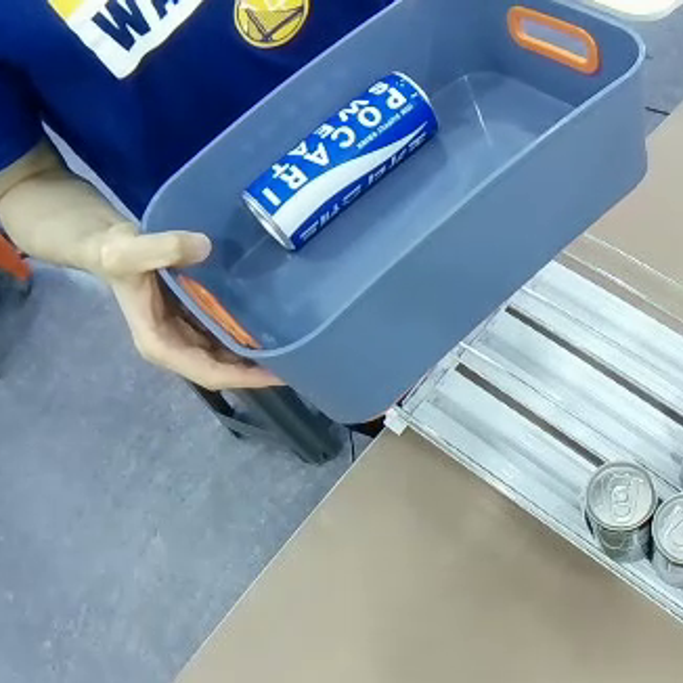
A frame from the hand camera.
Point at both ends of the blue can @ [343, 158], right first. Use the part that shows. [422, 91] and [266, 228]
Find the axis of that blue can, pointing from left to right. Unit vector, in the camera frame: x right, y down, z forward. (0.71, -0.70, 0.03)
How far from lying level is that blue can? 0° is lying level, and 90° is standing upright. 2 degrees
